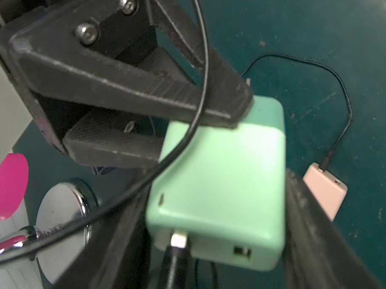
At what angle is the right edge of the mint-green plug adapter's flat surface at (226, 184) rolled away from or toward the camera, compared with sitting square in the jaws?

2 degrees away from the camera

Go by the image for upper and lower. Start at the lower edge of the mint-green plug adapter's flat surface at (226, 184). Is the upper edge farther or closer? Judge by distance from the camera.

farther

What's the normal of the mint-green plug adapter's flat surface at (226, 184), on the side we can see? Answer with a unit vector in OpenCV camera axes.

(-0.03, -0.41, -0.91)

